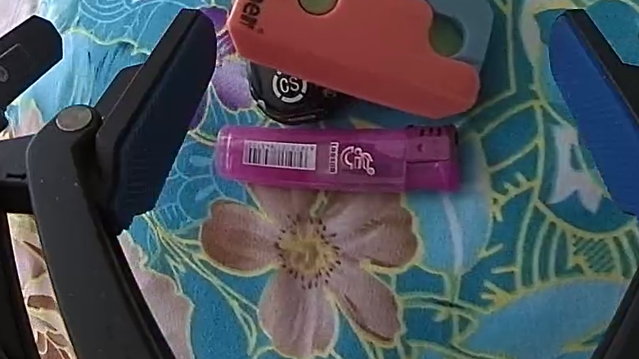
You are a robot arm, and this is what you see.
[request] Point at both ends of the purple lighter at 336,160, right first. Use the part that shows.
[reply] 459,157 and 214,152
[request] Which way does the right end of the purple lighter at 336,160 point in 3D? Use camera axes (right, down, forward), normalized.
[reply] (0.89, 0.04, -0.45)
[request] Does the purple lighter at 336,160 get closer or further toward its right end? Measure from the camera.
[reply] Closer.
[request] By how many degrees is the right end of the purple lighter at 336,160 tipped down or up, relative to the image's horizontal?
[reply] Down by 1 degree.
